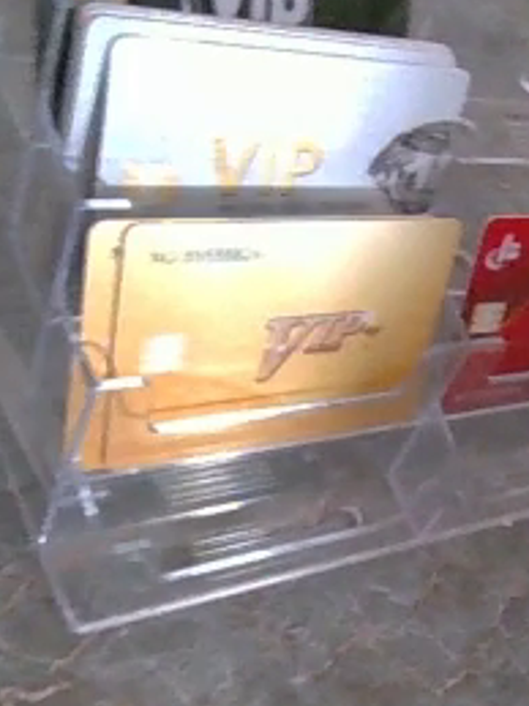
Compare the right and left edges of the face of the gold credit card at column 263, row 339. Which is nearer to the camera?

The left edge.

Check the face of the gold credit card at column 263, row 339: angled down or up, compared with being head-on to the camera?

Down.

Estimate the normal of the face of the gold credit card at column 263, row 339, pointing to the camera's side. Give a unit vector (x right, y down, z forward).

x=0.51, y=0.45, z=-0.73

